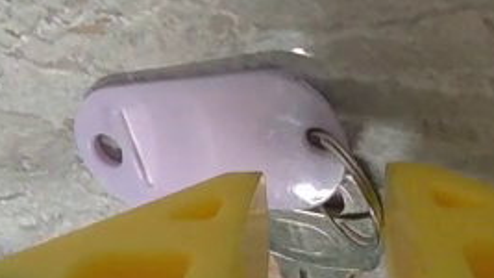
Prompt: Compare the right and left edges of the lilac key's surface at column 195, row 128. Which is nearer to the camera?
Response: the right edge

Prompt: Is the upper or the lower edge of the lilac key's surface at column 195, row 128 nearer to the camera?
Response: the upper edge

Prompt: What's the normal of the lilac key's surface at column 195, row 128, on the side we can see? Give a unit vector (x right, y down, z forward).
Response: [-0.47, 0.41, -0.78]

